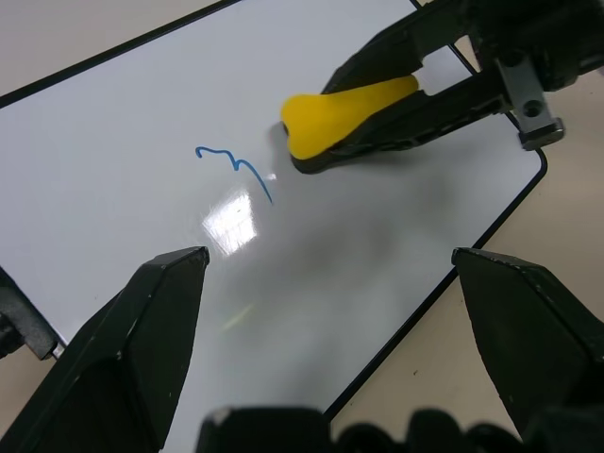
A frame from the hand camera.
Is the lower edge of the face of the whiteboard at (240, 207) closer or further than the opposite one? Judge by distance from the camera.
closer
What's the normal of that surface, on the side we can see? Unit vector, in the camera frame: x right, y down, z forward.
[0.28, -0.27, -0.92]
